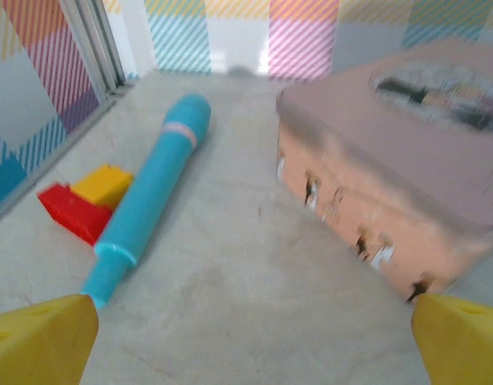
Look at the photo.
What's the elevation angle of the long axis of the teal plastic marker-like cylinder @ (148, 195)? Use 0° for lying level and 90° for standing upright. 4 degrees
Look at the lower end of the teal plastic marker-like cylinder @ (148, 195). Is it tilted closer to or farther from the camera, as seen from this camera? closer
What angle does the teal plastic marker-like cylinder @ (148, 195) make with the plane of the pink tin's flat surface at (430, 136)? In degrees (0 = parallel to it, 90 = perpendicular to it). 4 degrees
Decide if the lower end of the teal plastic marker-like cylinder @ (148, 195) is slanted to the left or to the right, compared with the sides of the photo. left
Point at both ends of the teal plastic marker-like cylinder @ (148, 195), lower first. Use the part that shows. (91, 305) and (200, 95)
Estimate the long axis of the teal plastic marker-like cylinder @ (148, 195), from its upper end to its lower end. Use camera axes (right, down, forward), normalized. [-0.19, 0.75, -0.63]
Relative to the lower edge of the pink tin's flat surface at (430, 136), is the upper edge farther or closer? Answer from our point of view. farther
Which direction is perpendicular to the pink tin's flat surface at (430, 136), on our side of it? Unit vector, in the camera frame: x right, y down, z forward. [-0.03, -0.71, -0.71]
